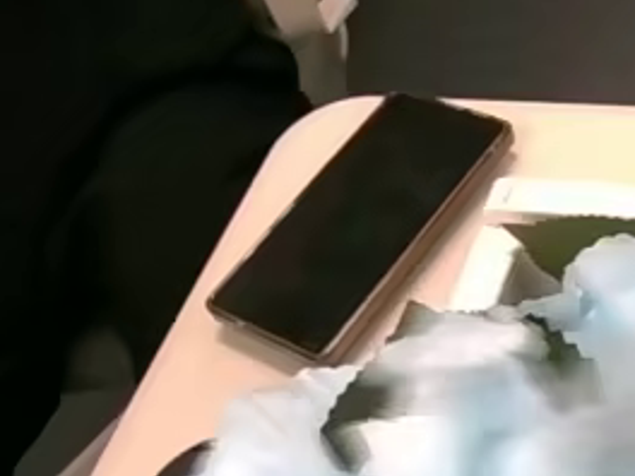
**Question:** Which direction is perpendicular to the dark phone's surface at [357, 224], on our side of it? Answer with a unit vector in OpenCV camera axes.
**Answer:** x=-0.37, y=-0.64, z=-0.67

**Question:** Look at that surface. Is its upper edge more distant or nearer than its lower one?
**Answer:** More distant.

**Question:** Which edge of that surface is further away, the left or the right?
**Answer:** Left.

